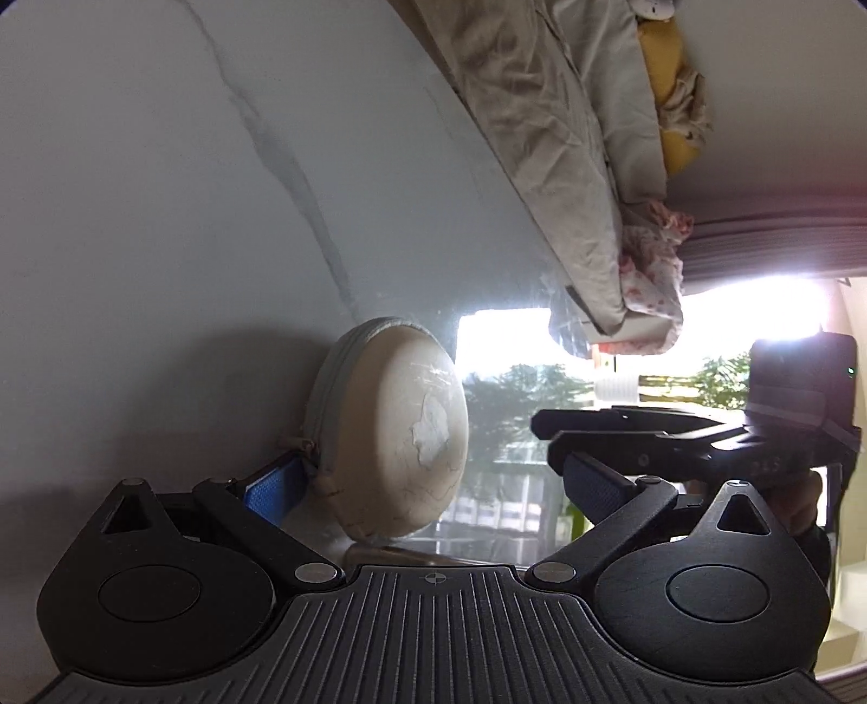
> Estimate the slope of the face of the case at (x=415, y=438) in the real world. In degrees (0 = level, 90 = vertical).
3 degrees
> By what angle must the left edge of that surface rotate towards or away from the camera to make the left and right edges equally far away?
turn it away from the camera by 53 degrees
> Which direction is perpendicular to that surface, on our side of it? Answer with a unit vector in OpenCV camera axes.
[0.83, -0.08, -0.56]
